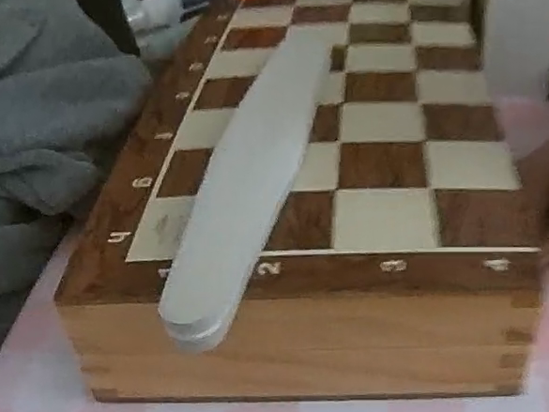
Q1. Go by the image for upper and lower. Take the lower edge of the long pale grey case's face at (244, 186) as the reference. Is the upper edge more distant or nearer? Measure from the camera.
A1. More distant

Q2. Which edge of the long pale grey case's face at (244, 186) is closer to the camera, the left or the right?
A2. Left

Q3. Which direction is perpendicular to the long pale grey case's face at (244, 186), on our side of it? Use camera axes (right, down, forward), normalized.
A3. x=0.17, y=-0.78, z=-0.60

